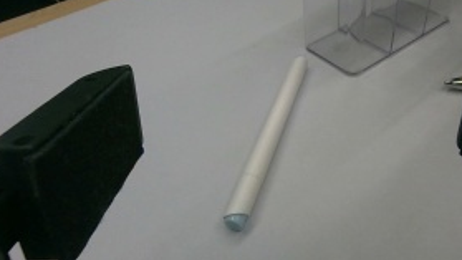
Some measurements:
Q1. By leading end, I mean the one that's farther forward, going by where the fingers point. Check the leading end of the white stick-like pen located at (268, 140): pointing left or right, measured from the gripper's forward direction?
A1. Right.

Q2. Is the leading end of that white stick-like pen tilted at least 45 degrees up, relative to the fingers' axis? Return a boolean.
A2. False

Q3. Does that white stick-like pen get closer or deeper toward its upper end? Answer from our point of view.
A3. Deeper.

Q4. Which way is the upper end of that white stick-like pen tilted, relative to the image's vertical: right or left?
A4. Right.

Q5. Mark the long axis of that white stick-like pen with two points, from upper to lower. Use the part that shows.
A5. (303, 57) and (230, 229)

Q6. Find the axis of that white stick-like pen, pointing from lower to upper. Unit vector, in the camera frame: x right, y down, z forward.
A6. (0.38, -0.71, 0.60)

